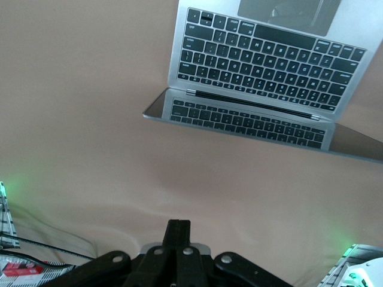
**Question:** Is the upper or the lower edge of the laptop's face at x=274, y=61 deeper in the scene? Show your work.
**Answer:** Normal (right, down, forward): x=-0.03, y=0.48, z=-0.88
Result: lower

